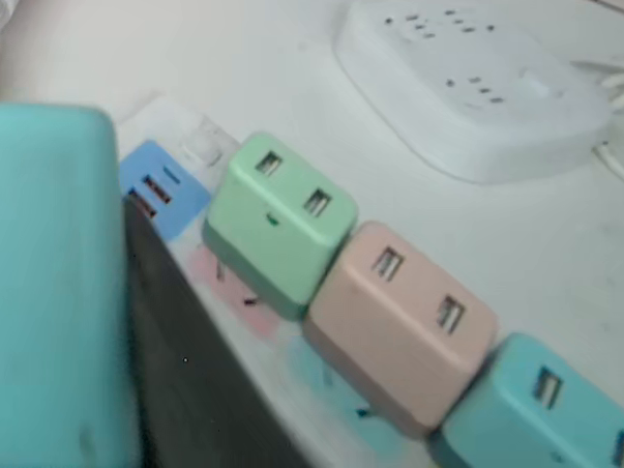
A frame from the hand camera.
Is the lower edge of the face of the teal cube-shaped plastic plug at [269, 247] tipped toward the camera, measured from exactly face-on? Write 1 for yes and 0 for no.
0
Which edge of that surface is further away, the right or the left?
left
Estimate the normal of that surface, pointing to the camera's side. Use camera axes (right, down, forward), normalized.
(-0.49, 0.55, -0.68)
